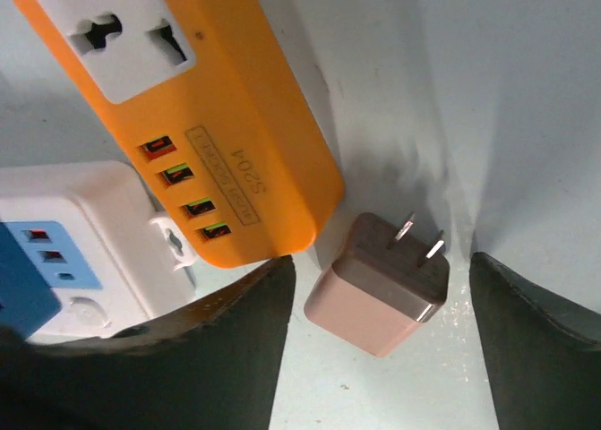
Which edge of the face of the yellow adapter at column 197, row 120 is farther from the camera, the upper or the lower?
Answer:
Lower
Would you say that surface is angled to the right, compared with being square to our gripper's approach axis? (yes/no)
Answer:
No
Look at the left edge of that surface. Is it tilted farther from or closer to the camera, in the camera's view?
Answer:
Farther
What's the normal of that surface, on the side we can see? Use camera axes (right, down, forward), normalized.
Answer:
[-0.35, 0.51, -0.78]
